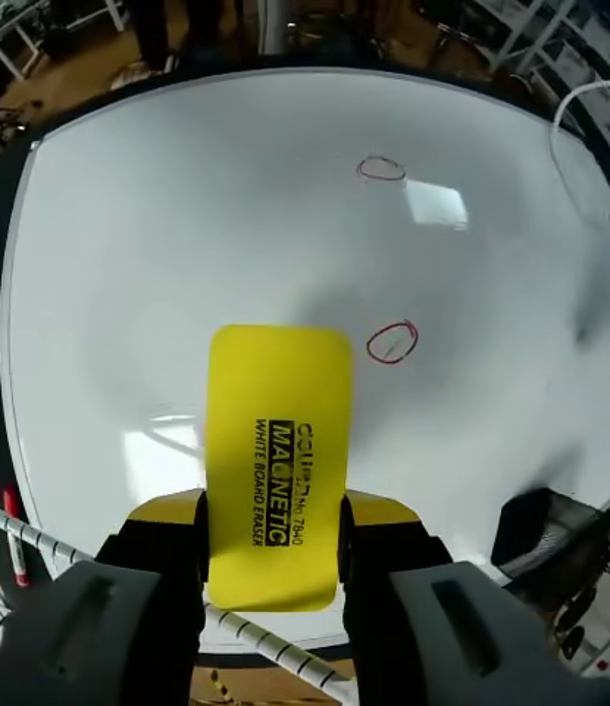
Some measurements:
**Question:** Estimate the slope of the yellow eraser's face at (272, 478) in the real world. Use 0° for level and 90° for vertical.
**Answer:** 7 degrees

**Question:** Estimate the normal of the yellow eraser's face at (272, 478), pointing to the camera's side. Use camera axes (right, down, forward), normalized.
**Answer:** (0.15, -0.17, -0.97)

